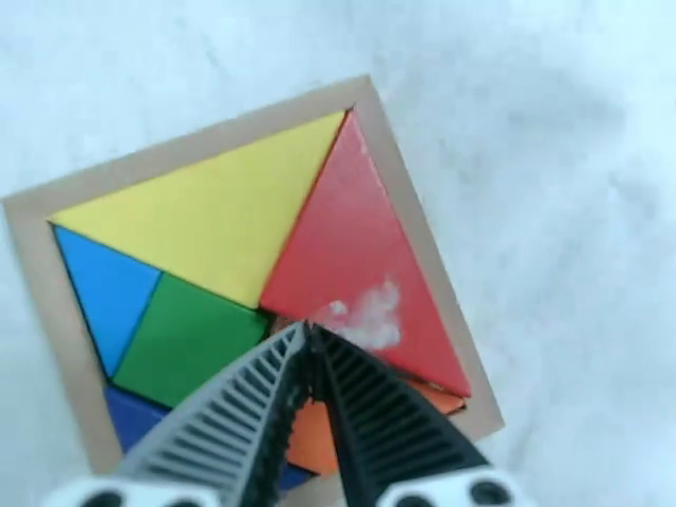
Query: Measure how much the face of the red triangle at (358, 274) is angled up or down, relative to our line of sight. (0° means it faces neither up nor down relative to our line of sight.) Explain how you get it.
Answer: Normal (right, down, forward): x=0.05, y=-0.08, z=-0.99
Result: up by 2°
